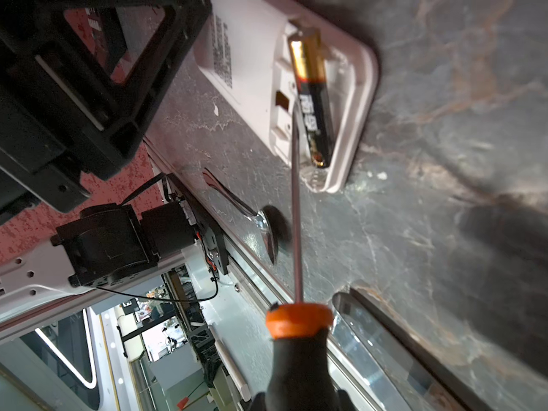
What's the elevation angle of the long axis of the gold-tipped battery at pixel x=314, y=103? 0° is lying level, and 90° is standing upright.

7°

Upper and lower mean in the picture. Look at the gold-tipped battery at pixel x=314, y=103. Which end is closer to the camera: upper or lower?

the upper end

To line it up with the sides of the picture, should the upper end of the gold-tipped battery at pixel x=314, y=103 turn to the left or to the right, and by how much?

turn it 9° to the right

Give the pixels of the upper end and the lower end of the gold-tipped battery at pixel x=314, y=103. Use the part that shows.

x=303, y=27 and x=324, y=167

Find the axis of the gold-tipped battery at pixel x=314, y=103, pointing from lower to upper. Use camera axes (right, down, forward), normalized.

(-0.25, -0.86, -0.45)

